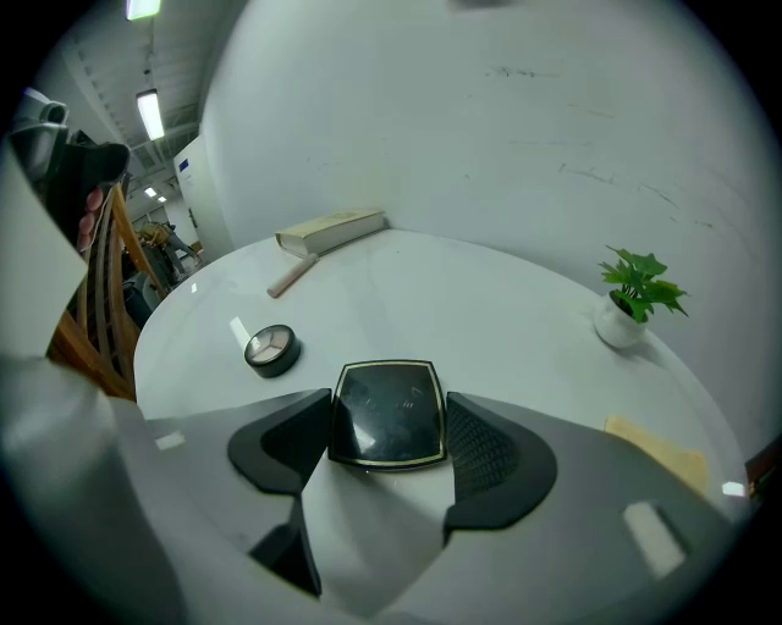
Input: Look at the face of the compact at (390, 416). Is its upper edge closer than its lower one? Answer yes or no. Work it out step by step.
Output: Normal (right, down, forward): x=-0.05, y=-0.75, z=-0.66
Result: No.
